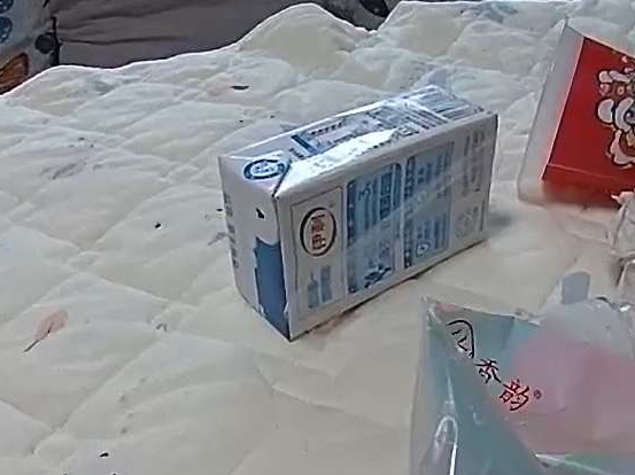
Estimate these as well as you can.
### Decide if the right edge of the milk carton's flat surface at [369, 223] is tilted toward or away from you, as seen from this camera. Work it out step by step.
Normal (right, down, forward): [0.57, 0.43, -0.70]
Result: Away from me.

